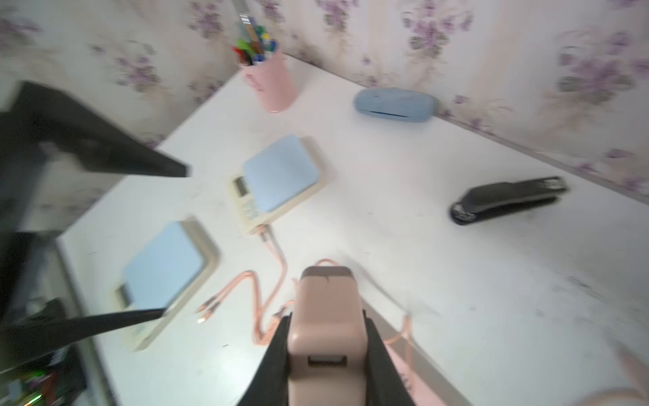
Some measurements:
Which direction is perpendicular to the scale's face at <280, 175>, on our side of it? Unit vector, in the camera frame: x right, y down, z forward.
[-0.22, -0.41, -0.88]

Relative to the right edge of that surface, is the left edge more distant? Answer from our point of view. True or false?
True

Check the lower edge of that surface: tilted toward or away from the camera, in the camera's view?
Toward

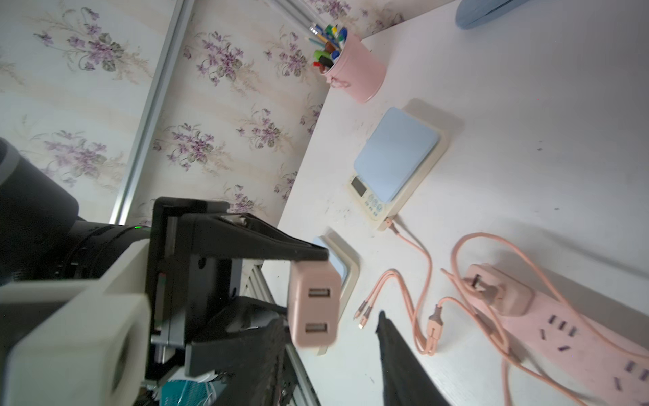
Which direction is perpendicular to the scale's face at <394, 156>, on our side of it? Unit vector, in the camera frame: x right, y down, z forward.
[-0.79, -0.25, -0.56]

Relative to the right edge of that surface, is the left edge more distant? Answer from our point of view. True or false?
True

